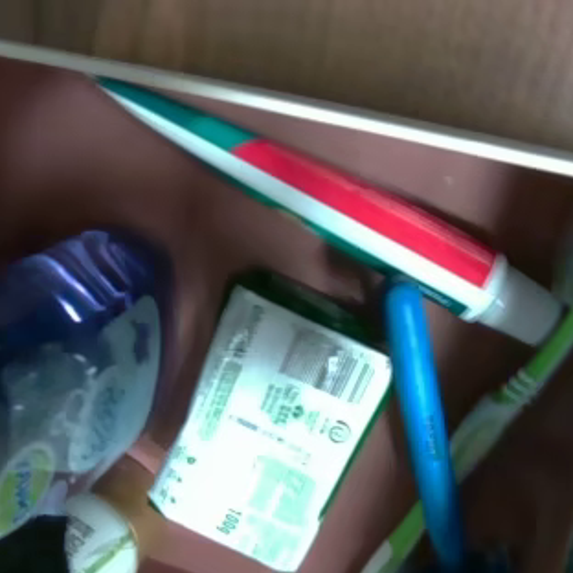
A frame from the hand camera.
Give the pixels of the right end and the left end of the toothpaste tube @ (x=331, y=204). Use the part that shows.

(x=554, y=324) and (x=97, y=80)

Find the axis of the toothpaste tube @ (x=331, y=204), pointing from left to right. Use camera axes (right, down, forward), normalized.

(0.89, 0.46, -0.01)

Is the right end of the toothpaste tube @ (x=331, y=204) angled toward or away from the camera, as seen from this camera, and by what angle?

toward the camera by 1°

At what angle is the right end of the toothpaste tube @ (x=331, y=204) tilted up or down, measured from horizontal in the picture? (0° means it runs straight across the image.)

down by 28°

